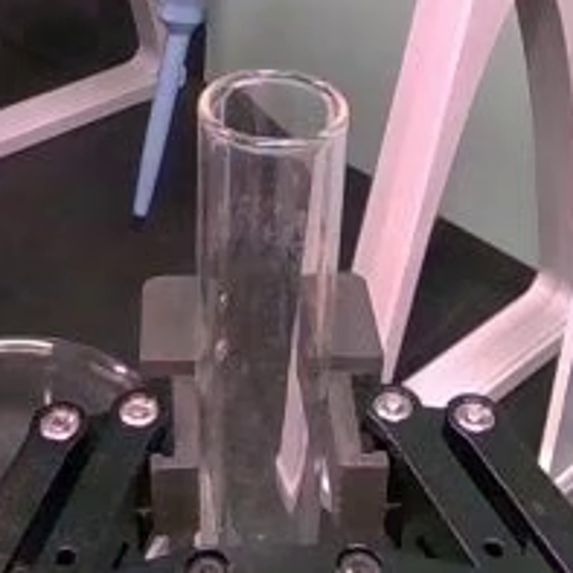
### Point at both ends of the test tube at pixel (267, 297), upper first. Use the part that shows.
(272, 71) and (261, 547)

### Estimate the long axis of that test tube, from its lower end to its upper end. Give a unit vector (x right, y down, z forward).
x=0.03, y=-0.87, z=-0.48

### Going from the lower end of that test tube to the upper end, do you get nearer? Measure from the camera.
Yes.

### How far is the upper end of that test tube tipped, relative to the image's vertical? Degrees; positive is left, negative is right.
-1

